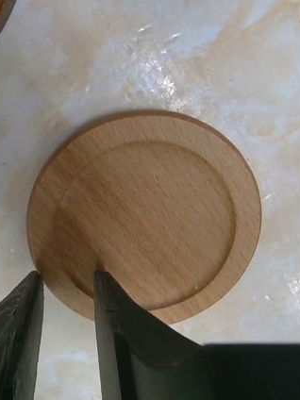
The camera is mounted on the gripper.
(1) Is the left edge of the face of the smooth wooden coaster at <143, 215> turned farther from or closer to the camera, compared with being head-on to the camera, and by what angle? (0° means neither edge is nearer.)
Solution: 8 degrees closer
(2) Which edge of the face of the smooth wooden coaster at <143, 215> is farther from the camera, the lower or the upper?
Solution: Lower
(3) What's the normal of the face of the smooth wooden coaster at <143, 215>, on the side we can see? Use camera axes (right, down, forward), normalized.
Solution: (0.15, 0.28, -0.95)
